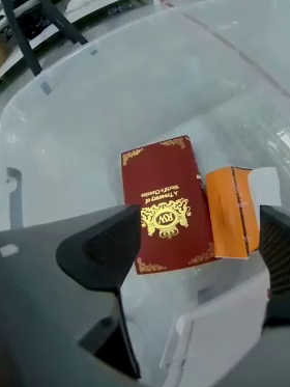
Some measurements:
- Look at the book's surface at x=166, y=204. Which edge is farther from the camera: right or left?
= The left edge
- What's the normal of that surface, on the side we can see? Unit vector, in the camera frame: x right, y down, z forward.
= (-0.39, -0.12, -0.91)
